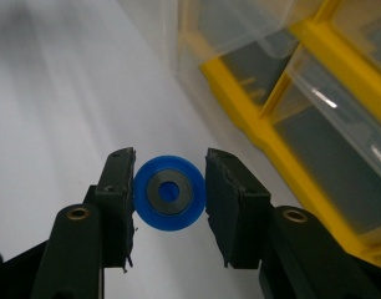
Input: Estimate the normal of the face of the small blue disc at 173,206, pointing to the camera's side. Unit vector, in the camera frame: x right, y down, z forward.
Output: (0.07, -0.16, -0.99)
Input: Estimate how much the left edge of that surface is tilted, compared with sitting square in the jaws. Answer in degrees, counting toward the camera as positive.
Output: -6
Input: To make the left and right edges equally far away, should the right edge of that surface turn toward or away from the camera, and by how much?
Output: Turn it toward the camera by 1°.
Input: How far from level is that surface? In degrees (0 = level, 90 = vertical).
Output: 17°.
